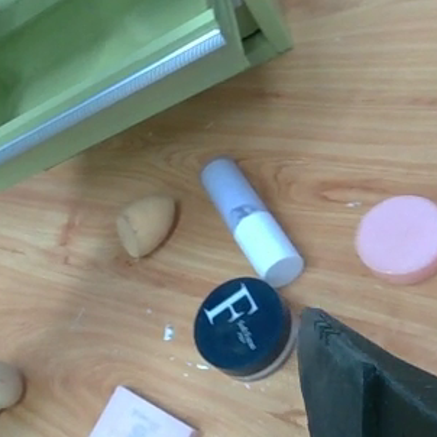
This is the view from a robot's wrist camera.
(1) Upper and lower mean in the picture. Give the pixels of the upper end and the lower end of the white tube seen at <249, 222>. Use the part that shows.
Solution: <209, 162> and <290, 282>
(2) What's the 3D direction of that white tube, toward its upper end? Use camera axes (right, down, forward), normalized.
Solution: (-0.40, -0.64, 0.66)
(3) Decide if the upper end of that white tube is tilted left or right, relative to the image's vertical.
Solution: left
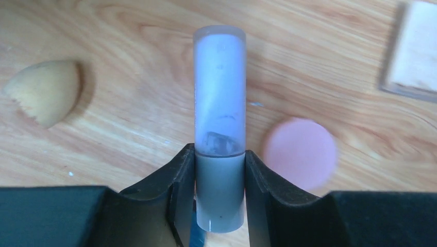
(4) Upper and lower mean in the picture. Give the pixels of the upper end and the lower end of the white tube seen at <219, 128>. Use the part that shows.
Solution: <218, 25> and <220, 232>
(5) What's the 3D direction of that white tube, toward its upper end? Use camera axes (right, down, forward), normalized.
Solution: (-0.01, -1.00, -0.08)
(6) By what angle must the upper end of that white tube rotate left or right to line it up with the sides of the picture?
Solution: turn it right by 1 degree
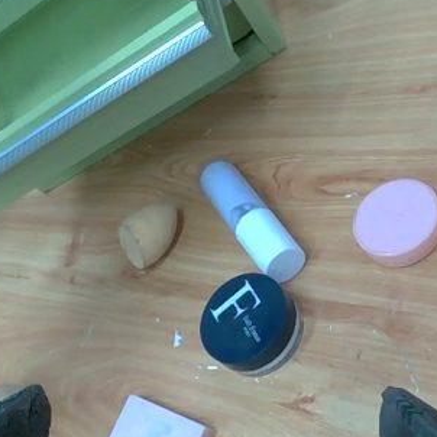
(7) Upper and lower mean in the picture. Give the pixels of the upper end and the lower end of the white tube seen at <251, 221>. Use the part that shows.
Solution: <209, 163> and <291, 278>
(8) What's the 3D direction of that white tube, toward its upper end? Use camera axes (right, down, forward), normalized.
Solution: (-0.39, -0.59, 0.71)
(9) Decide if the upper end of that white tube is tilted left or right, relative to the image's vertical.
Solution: left
